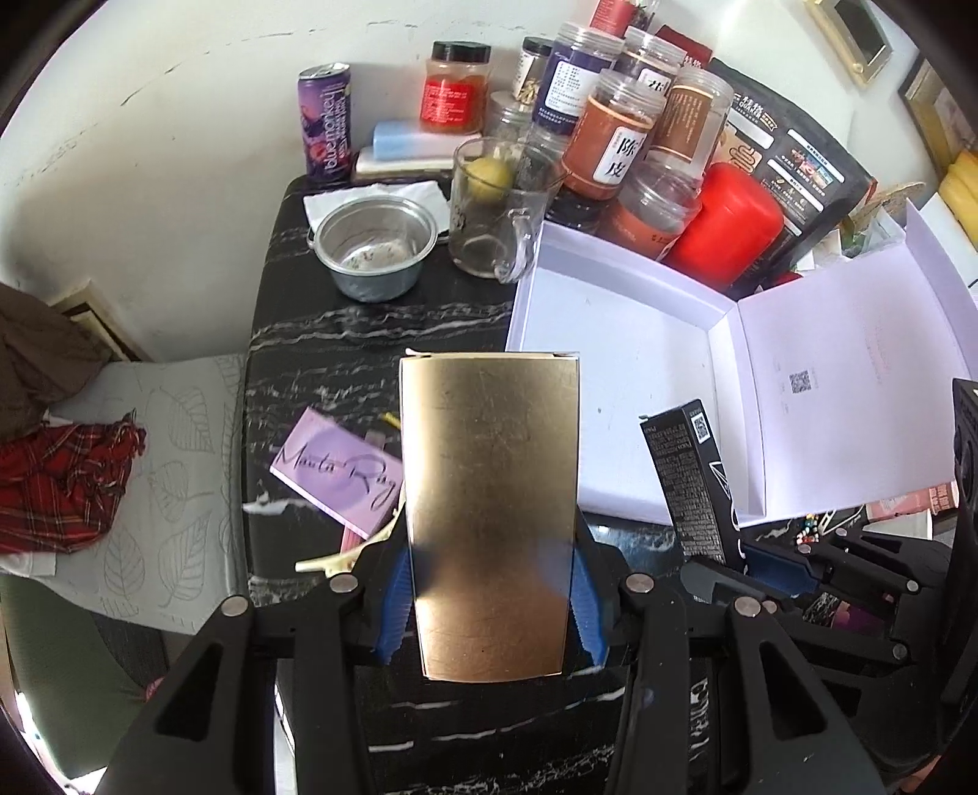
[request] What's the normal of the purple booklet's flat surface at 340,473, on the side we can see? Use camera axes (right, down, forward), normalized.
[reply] [-0.03, -0.45, -0.89]
